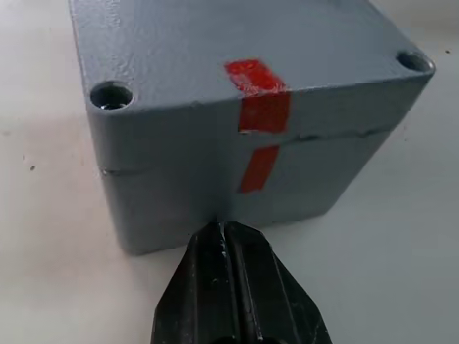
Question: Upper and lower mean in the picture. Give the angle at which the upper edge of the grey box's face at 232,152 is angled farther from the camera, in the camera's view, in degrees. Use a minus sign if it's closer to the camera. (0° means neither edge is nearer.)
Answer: -48

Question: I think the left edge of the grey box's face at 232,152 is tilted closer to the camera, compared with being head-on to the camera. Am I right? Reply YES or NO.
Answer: YES

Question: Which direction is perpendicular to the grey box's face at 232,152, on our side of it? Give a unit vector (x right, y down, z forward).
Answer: (0.28, 0.75, -0.60)

